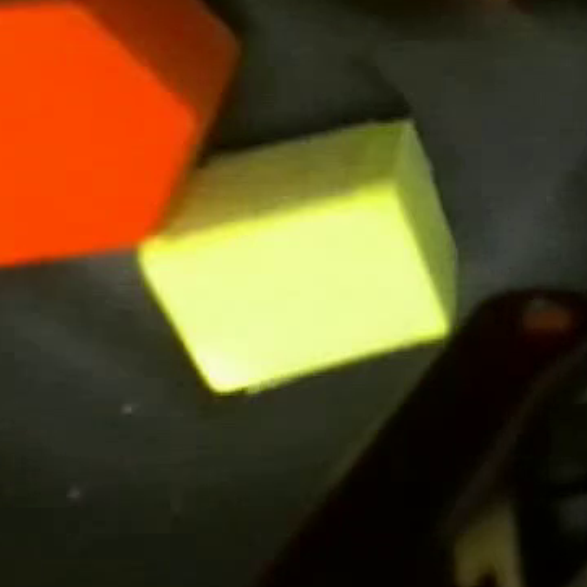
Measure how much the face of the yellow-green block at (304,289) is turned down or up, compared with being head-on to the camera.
33° down.
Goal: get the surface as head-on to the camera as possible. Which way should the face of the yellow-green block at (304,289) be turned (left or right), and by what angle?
Turn it 8° right.
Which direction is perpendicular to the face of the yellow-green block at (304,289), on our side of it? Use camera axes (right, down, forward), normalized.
[-0.13, 0.54, -0.83]
